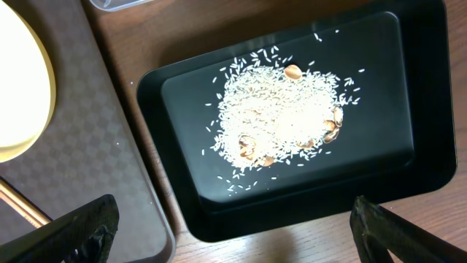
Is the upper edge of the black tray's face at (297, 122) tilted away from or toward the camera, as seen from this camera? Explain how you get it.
Normal (right, down, forward): [-0.02, 0.26, -0.97]
Result: toward

